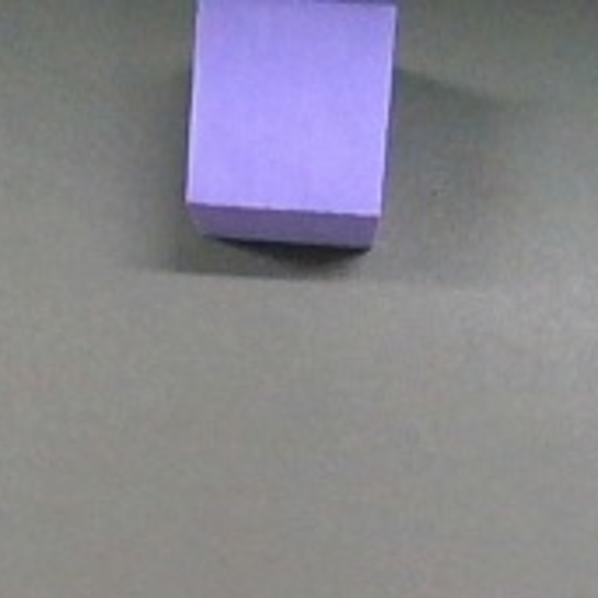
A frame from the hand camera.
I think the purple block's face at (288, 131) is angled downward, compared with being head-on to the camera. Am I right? no
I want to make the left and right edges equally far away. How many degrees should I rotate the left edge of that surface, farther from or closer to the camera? turn it 1 degree closer to the camera
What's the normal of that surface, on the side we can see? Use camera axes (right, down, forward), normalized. x=-0.02, y=-0.08, z=-1.00
